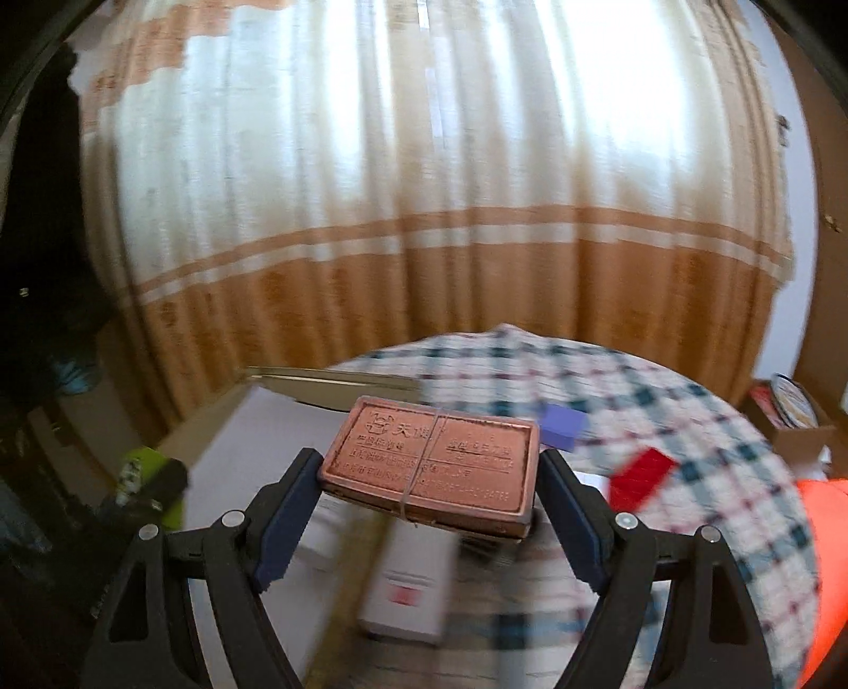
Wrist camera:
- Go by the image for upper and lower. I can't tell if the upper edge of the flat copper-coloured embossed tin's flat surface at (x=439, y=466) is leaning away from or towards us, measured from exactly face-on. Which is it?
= away
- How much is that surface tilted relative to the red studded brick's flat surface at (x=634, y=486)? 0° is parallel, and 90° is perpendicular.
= 9 degrees
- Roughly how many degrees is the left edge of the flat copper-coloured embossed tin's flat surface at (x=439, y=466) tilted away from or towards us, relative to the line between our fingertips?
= away by 6 degrees
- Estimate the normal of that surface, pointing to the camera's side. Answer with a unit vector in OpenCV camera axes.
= x=-0.11, y=-0.79, z=-0.60
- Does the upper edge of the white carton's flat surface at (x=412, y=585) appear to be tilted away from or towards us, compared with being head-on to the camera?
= away
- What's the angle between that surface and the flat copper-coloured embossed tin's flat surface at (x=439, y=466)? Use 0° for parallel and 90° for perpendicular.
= 12 degrees
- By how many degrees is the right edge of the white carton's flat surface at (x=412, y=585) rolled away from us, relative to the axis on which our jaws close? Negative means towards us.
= -5
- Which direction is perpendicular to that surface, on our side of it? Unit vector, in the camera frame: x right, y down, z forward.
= x=-0.09, y=-0.90, z=-0.43
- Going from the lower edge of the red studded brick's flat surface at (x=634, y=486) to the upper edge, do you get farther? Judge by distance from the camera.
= yes
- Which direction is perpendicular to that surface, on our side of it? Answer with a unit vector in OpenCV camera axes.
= x=-0.07, y=-0.88, z=-0.47
